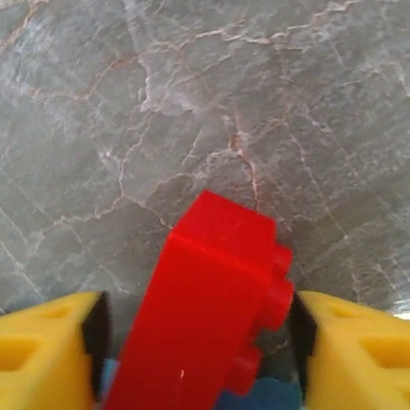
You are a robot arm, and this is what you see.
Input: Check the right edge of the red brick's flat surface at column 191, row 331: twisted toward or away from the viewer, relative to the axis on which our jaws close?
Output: toward the viewer
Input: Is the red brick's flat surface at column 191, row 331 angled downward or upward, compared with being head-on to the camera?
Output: downward
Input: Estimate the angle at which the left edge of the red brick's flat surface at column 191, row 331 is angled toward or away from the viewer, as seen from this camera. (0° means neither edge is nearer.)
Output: 10 deg away from the viewer
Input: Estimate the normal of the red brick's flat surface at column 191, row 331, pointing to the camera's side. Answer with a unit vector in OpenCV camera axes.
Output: (-0.12, 0.20, -0.97)
